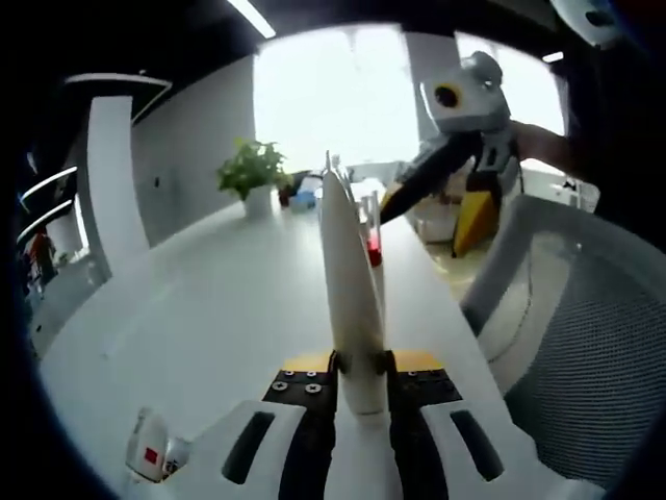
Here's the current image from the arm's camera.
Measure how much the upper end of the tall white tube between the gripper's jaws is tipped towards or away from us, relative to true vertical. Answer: Away from us by 14°.
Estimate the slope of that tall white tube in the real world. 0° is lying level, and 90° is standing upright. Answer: 76°.
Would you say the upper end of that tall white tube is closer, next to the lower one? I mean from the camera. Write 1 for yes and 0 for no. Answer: 1
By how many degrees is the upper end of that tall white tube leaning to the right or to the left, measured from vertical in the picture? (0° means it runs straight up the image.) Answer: To the left by 7°.
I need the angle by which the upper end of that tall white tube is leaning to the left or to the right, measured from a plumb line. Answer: To the right by 1°.
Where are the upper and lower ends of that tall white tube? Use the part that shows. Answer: [337, 168] and [365, 415]
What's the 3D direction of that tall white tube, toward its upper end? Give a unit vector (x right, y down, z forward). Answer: x=-0.12, y=-0.98, z=-0.16
